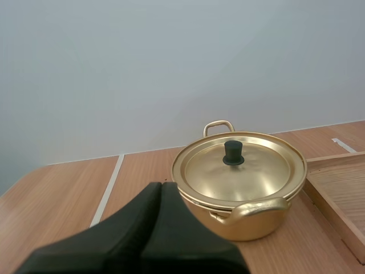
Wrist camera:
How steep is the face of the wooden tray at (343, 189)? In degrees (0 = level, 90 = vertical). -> 0 degrees
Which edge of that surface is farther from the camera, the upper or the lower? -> the upper edge
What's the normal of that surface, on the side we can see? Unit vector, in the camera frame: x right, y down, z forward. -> [-0.15, -0.89, -0.43]
